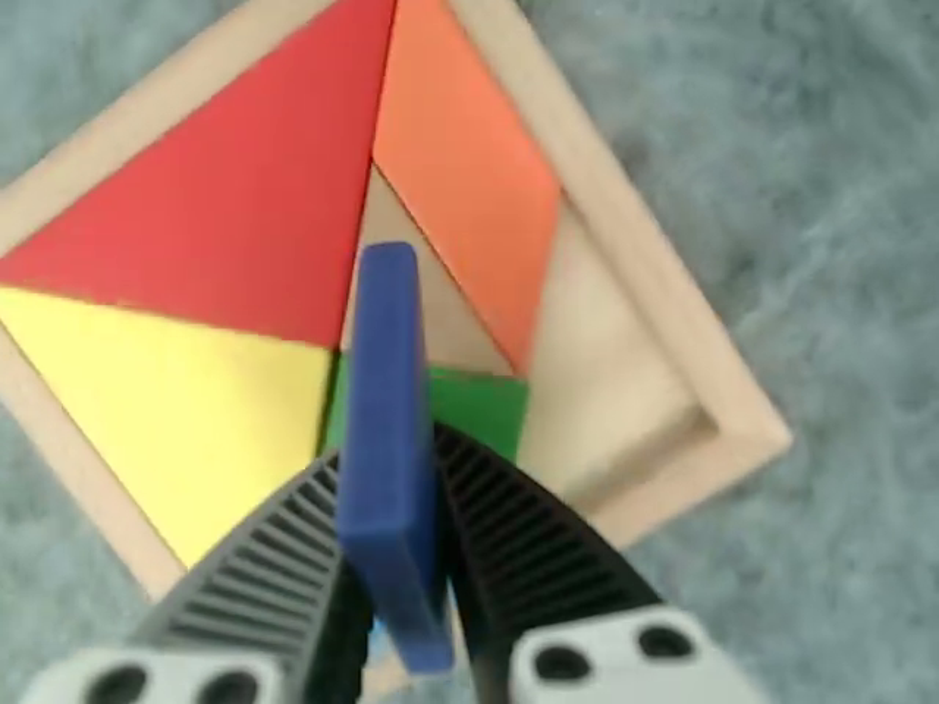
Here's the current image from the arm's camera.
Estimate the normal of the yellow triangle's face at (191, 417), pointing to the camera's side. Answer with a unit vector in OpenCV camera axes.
(-0.05, 0.20, -0.98)

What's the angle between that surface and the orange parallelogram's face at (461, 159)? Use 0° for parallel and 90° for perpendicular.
3 degrees

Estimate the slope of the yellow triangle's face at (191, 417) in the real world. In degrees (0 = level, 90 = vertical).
2 degrees

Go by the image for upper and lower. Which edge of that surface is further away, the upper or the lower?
the lower edge

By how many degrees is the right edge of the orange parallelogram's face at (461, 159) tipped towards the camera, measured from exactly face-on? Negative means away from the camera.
1

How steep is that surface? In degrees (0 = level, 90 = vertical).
1 degree

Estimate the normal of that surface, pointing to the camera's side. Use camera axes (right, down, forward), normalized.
(0.00, 0.17, -0.98)

